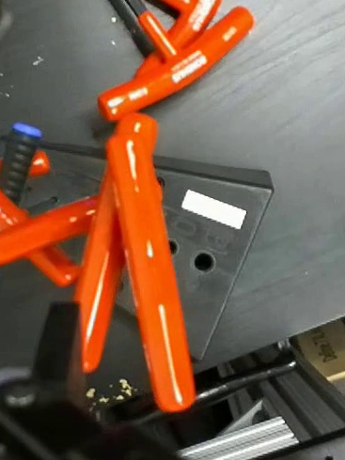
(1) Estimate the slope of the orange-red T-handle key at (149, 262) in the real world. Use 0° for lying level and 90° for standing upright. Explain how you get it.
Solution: Ends: upper (119, 116); lower (179, 410)
Axis, lower to upper (right, down, forward): (-0.20, -0.98, -0.03)
Up: (0.10, 0.07, -0.99)
Result: 3 deg.
